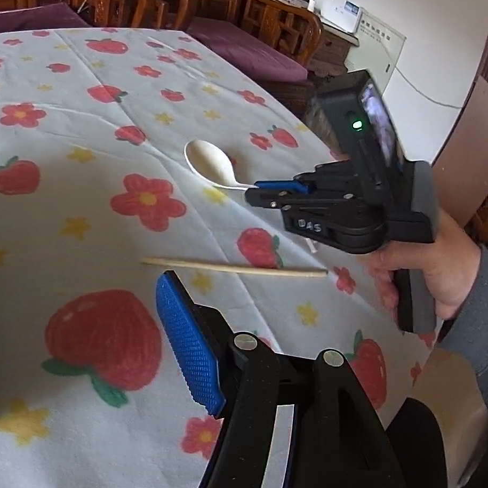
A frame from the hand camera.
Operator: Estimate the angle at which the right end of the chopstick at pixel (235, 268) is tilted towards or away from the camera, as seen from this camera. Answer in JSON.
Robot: {"direction": "away", "degrees": 30}
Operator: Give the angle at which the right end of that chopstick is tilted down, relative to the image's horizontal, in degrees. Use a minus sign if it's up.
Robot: 5
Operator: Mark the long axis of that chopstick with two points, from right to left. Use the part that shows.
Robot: (328, 274) and (140, 259)
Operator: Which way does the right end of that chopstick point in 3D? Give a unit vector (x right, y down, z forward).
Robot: [0.87, 0.11, 0.48]
